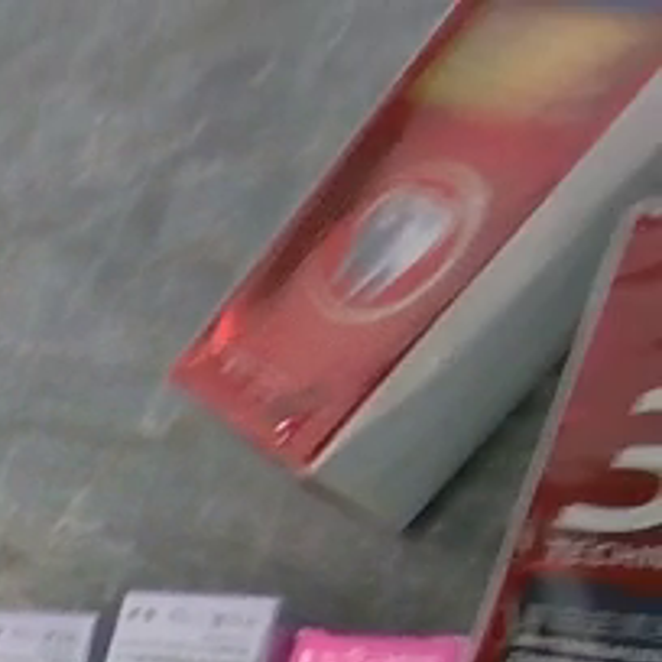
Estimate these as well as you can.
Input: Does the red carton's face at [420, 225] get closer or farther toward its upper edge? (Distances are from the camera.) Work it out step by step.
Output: Normal (right, down, forward): x=-0.51, y=-0.45, z=-0.73
Result: Farther.
